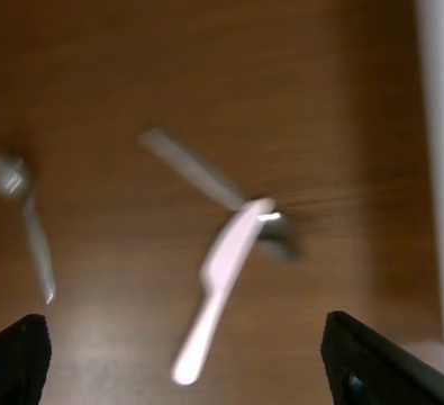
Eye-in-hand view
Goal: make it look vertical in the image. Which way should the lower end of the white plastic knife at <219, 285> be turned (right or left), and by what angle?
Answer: turn it 20° right
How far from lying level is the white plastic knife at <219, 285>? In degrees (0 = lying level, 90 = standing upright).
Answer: 0°
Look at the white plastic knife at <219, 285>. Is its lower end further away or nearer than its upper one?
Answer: further away
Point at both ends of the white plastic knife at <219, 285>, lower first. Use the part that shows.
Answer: <181, 385> and <253, 192>
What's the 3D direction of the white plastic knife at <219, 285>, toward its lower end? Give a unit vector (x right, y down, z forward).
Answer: x=-0.31, y=0.91, z=0.27
